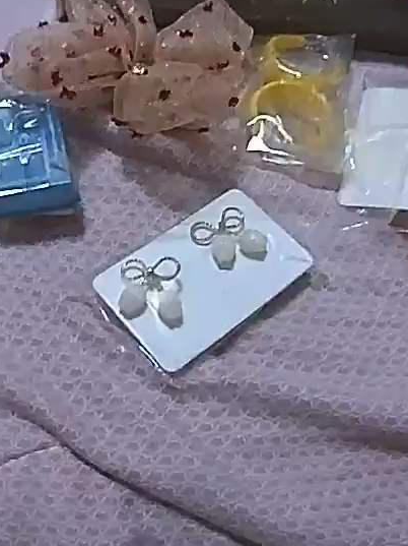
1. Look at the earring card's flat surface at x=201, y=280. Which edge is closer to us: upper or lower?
The lower edge
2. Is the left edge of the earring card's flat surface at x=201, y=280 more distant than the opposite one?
No
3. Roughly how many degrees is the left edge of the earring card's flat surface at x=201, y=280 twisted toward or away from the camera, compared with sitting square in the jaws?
Toward the camera by 7°
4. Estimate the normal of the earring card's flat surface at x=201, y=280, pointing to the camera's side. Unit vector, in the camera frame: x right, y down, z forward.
[0.15, -0.46, -0.87]
